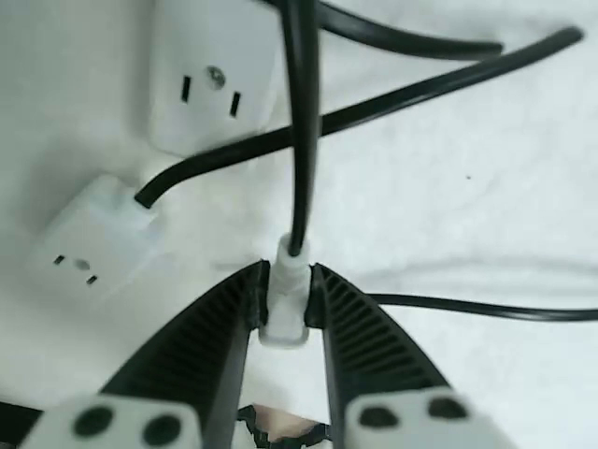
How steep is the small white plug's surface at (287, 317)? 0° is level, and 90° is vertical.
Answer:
15°
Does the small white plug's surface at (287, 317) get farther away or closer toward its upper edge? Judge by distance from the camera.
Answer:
Closer
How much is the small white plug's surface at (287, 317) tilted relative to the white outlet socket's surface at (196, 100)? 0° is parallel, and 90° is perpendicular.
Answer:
16°
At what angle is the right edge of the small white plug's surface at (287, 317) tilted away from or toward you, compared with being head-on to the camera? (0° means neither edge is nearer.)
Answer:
0°
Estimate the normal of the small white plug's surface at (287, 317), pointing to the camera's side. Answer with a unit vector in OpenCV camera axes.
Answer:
[0.02, 0.40, -0.92]
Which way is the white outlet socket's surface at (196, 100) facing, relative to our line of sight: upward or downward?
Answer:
Downward
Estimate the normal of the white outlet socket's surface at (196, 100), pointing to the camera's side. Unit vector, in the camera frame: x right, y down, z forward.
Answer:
[-0.05, 0.63, -0.78]
